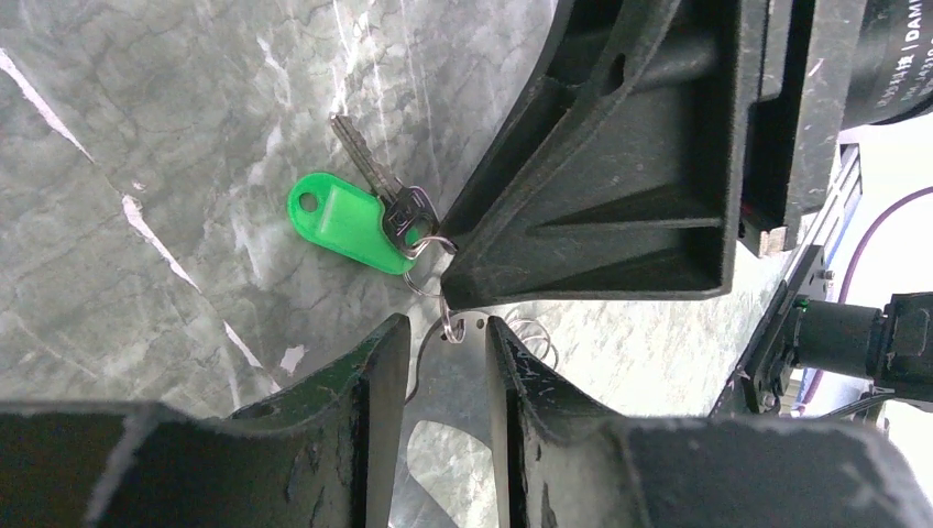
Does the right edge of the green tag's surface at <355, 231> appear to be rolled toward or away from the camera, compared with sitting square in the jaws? away
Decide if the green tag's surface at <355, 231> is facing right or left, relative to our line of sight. right
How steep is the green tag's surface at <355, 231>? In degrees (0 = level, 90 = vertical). 4°
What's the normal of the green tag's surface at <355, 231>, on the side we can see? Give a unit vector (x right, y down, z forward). (0.68, 0.05, -0.73)
